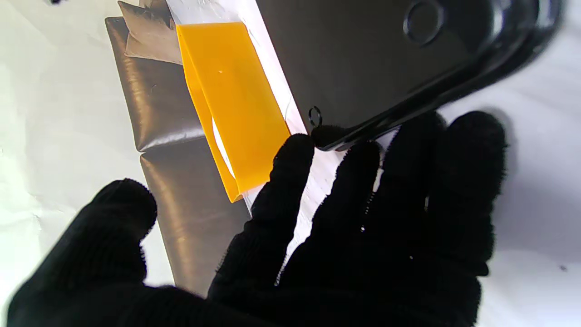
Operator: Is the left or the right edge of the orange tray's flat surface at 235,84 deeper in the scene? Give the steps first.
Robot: Normal (right, down, forward): x=0.34, y=-0.29, z=-0.90
Result: right
